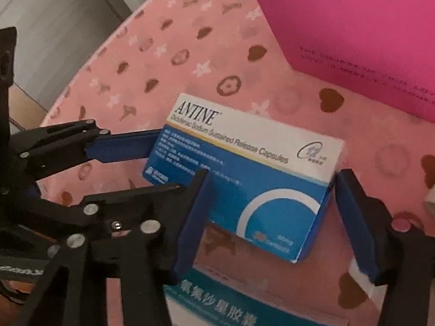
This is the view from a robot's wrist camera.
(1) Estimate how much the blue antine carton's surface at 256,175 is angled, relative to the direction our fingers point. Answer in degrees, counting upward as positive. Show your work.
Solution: Normal (right, down, forward): [-0.53, -0.18, -0.83]
Fingers: [0.19, -0.45, 0.87]
Result: 37
